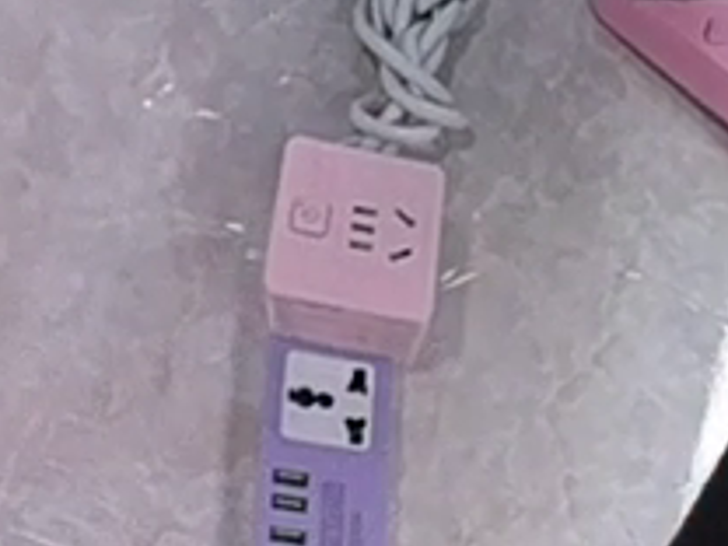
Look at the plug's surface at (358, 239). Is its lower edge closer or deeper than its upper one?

closer

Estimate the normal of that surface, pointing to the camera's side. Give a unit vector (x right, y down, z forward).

(0.04, -0.30, -0.95)

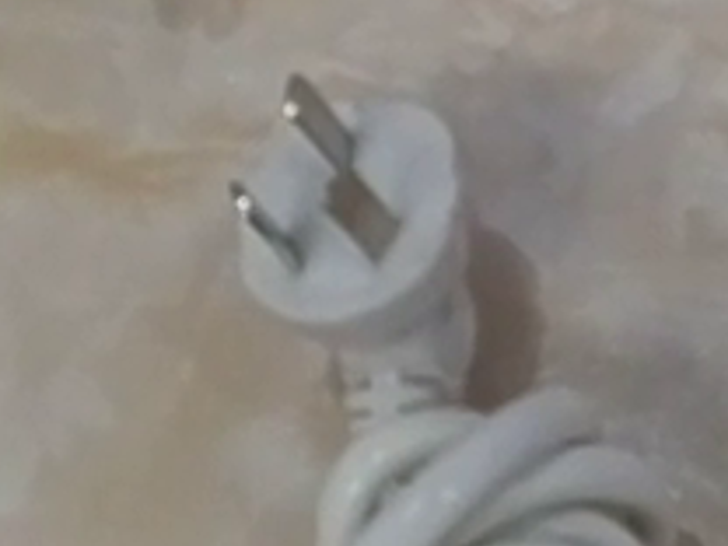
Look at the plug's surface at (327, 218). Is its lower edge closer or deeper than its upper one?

closer

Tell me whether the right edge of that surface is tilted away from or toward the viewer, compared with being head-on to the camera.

toward the viewer

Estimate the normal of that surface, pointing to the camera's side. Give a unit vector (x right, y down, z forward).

(-0.41, -0.37, -0.84)

